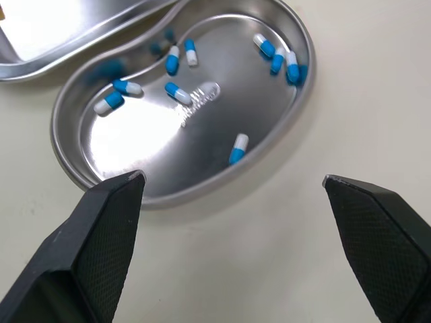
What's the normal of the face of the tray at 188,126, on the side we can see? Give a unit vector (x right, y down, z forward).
[-0.01, -0.26, -0.97]
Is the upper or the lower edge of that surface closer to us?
lower
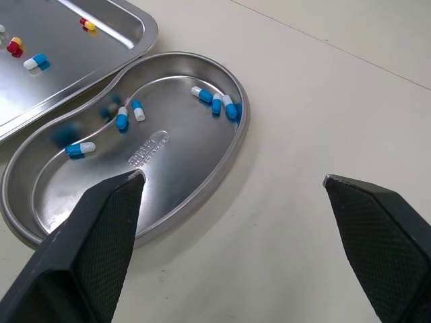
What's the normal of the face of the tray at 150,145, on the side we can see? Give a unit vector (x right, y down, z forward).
[0.02, -0.51, -0.86]
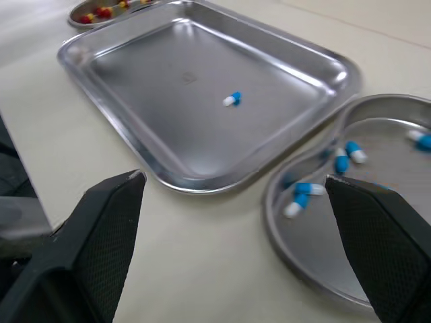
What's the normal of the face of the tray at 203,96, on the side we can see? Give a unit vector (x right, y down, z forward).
[-0.11, -0.62, -0.78]
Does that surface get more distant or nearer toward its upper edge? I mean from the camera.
more distant
